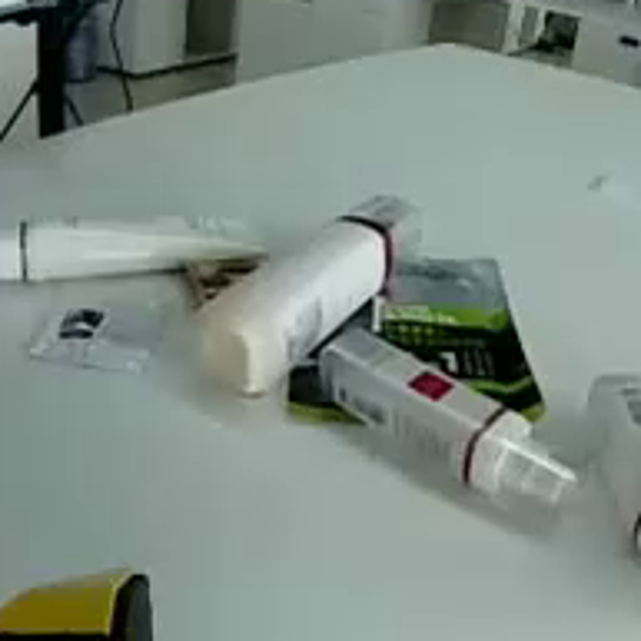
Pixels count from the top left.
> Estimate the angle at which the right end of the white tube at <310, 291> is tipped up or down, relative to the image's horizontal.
40° up
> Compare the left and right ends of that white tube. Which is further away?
right
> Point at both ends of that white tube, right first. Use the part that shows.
<412, 209> and <211, 375>
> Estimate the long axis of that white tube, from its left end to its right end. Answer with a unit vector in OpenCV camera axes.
(0.54, -0.48, 0.69)
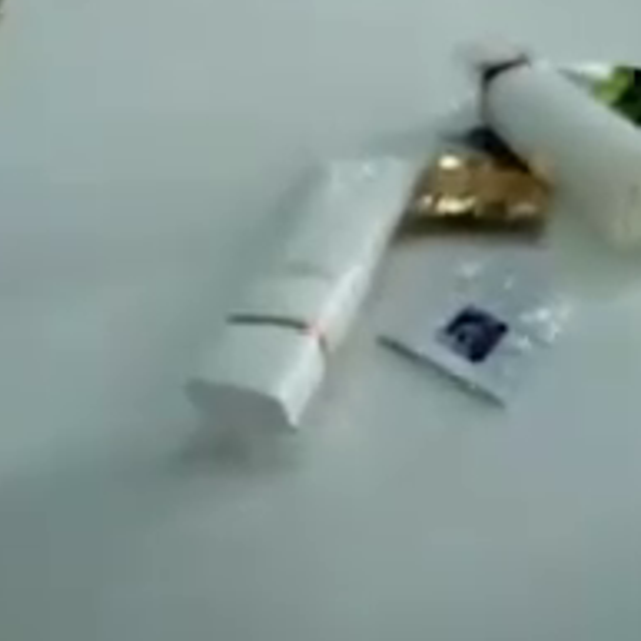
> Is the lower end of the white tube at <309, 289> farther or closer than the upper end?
closer
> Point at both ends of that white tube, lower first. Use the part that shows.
<230, 429> and <383, 145>
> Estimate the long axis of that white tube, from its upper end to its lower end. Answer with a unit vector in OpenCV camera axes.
(-0.31, 0.65, -0.70)
